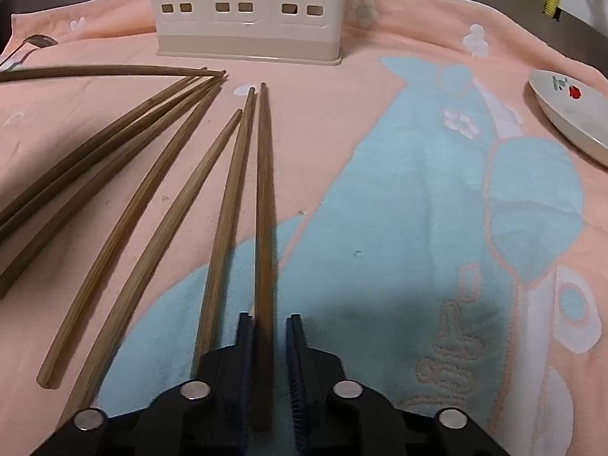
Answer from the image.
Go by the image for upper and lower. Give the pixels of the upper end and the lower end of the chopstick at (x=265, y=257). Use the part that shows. (x=266, y=83) and (x=264, y=431)
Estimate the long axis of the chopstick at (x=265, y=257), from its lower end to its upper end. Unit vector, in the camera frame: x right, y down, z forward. (-0.07, -0.76, 0.65)
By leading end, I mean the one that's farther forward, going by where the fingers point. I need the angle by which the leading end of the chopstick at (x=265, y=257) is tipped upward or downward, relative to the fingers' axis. 36° up
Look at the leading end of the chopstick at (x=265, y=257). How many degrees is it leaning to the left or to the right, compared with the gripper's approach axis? 0°
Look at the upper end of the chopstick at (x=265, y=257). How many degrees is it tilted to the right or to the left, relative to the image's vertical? 0°
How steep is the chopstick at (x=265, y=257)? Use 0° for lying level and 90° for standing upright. 0°
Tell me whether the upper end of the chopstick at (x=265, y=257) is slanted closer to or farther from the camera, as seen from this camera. farther
